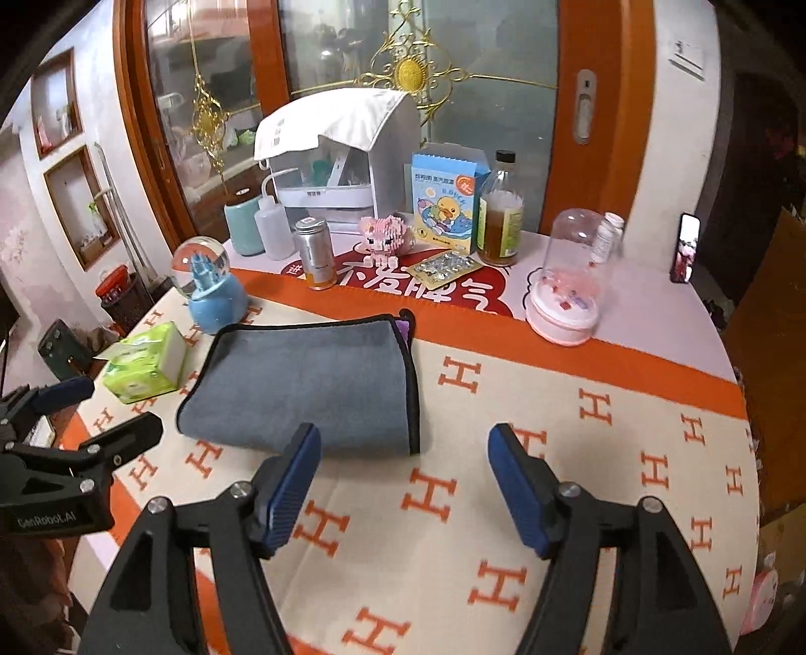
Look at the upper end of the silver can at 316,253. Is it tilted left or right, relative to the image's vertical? left
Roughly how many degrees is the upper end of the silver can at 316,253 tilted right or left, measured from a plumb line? 1 degree right
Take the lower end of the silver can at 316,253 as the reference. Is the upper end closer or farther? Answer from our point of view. closer
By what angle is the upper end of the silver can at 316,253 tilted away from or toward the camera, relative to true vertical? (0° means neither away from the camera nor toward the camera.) 8 degrees away
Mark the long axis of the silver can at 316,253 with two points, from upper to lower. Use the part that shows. 308,217 and 325,288
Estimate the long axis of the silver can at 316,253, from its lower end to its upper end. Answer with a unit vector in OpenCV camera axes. [-0.08, -0.79, -0.61]
